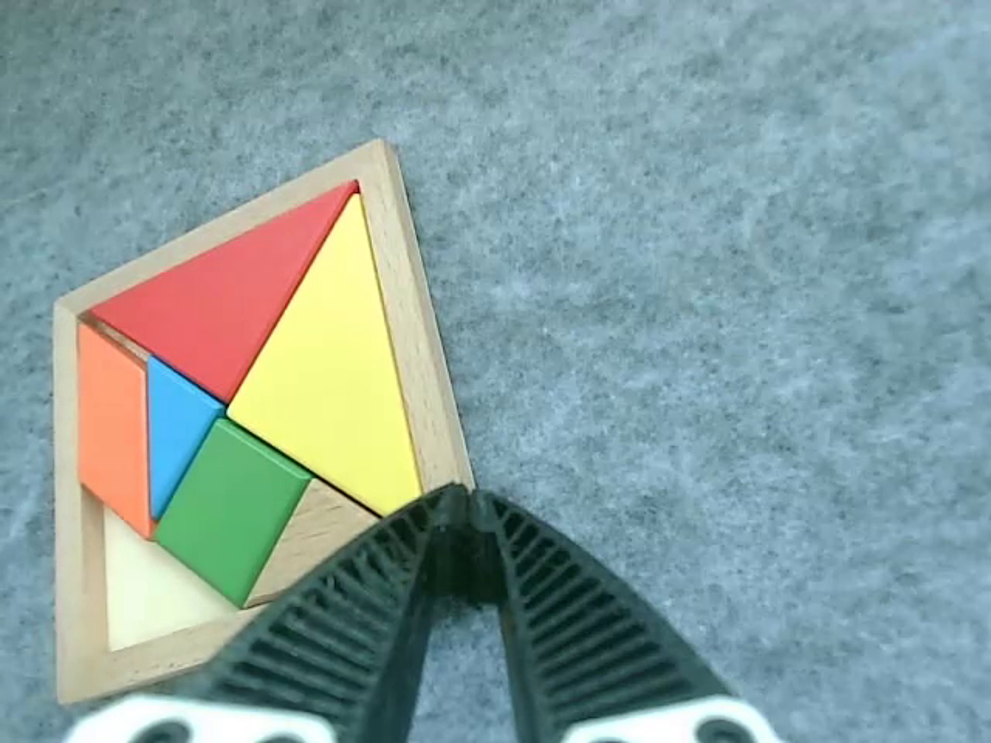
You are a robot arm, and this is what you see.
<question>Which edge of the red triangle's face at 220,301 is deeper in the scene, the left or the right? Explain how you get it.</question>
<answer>Normal (right, down, forward): [-0.37, -0.29, -0.88]
Result: the left edge</answer>
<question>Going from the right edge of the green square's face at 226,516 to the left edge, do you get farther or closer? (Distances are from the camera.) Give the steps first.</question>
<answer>Normal (right, down, forward): [-0.39, -0.26, -0.88]
Result: farther</answer>
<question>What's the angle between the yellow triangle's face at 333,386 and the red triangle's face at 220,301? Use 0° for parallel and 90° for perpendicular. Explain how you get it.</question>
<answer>Normal (right, down, forward): [-0.35, -0.28, -0.89]
Other normal: [-0.37, -0.29, -0.88]
Result: 2 degrees</answer>
